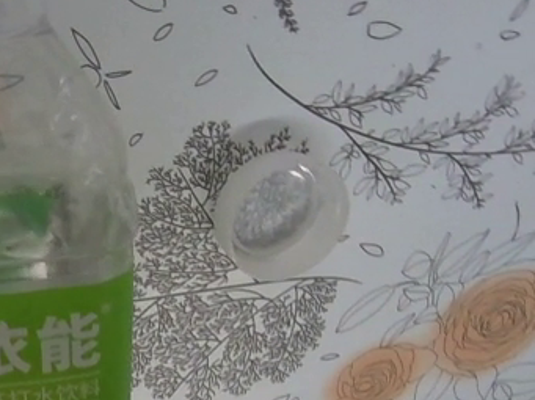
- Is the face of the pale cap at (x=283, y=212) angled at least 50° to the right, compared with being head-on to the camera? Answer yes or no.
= No.
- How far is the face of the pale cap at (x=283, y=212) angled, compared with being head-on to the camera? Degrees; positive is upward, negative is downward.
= -23
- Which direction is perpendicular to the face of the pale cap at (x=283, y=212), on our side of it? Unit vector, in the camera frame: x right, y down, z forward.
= x=0.44, y=0.32, z=-0.84
